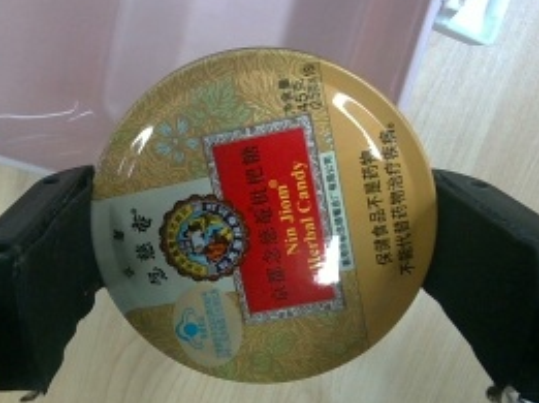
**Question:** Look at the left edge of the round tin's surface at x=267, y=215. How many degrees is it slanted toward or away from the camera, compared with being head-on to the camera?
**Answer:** 4 deg toward

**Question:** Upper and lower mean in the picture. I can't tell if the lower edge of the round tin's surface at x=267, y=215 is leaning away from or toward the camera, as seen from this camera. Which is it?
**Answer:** away

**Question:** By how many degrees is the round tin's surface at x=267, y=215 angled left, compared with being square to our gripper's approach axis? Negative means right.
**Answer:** 2

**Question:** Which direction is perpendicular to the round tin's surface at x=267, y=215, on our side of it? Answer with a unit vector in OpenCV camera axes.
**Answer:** (0.08, 0.22, -0.97)

